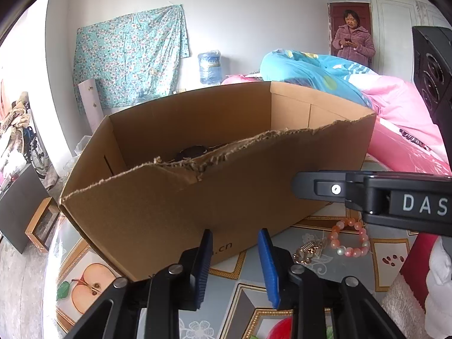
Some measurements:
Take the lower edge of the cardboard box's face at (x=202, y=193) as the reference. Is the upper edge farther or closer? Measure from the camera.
closer
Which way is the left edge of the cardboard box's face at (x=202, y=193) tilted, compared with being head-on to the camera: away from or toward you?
toward me
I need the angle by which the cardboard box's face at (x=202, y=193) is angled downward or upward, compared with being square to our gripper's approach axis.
downward by 22 deg
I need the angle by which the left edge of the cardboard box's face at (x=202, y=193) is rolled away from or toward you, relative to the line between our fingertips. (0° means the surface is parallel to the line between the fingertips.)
toward me by 25 deg
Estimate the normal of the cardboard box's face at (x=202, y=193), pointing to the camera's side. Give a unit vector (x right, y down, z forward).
x=0.41, y=0.46, z=-0.79
